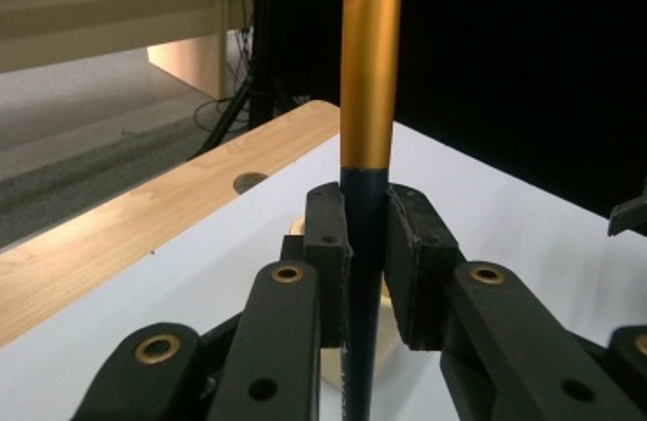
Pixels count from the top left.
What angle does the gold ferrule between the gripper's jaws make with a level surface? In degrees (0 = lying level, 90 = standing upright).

68°

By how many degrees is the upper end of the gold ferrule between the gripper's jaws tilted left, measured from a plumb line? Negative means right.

12

